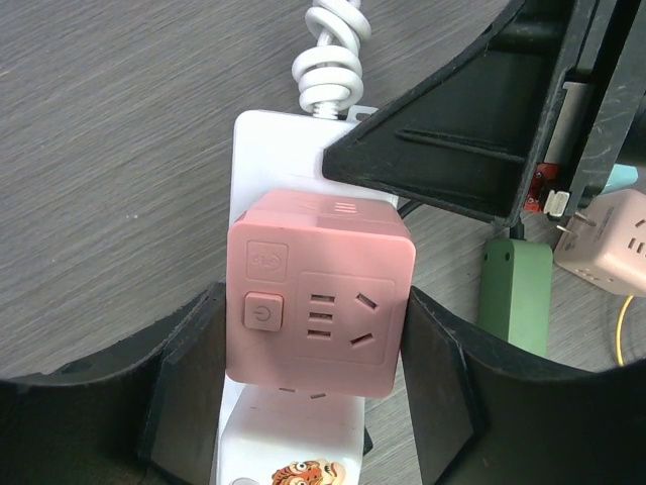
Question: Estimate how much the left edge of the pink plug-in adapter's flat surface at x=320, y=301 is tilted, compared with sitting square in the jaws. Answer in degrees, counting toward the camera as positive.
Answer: -1

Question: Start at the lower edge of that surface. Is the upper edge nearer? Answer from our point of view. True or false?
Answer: True.

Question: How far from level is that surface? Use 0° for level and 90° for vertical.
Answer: 17 degrees.

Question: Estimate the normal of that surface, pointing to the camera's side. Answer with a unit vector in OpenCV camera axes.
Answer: (-0.01, 0.24, -0.97)

